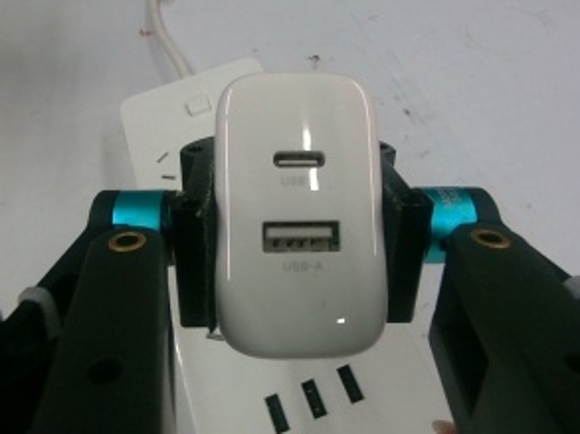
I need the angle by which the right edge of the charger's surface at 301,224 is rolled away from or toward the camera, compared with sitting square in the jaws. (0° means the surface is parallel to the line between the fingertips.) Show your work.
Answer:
Normal (right, down, forward): x=0.04, y=-0.15, z=-0.99
Line between the fingertips: x=0.99, y=0.00, z=0.10
Result: toward the camera by 4 deg
